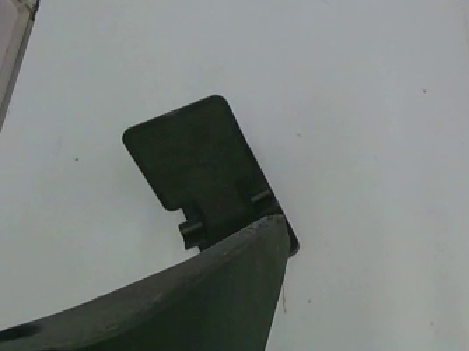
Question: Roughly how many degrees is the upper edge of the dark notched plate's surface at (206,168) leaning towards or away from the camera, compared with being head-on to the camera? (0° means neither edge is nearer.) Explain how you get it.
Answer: Normal (right, down, forward): x=0.15, y=0.47, z=-0.87
Result: towards by 27 degrees

